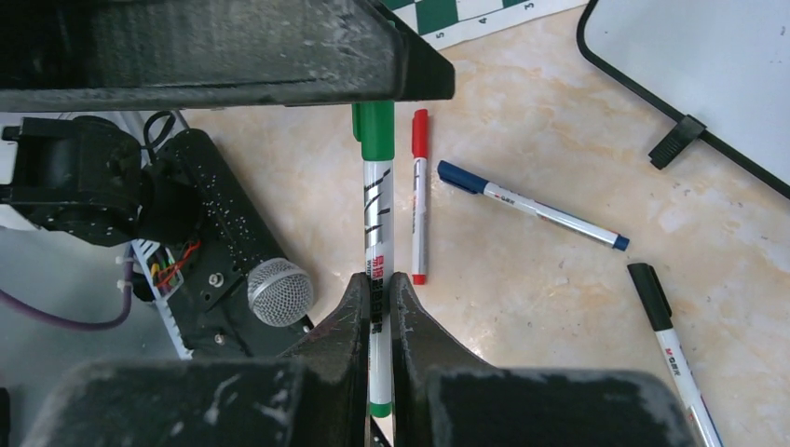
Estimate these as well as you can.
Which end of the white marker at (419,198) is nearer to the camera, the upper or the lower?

Lower

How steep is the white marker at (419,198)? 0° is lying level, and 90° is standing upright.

1 deg

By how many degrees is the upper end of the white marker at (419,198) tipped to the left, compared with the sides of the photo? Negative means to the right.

0

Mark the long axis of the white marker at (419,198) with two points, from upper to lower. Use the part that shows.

(420,109) and (419,284)

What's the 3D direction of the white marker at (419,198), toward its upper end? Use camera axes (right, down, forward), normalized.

(0.02, -0.98, 0.21)

